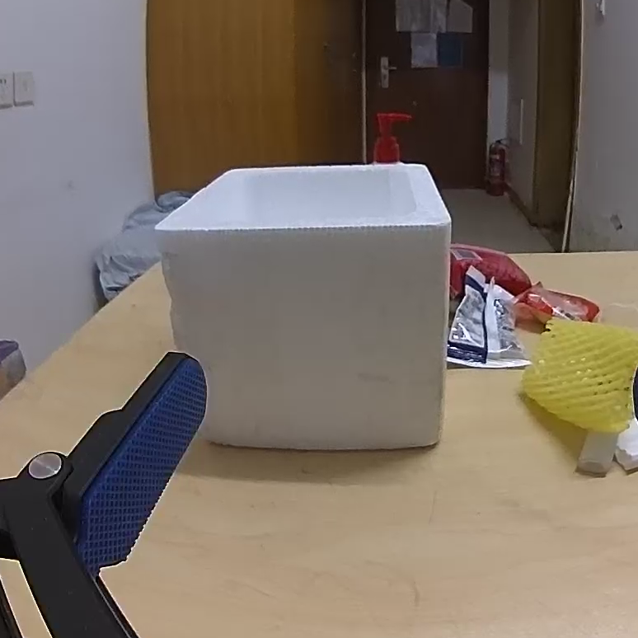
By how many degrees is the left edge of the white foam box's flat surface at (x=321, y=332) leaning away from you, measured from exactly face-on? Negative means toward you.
7
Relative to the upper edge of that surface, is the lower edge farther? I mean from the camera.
yes
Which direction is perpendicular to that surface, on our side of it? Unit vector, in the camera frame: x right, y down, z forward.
(-0.10, 0.47, -0.88)
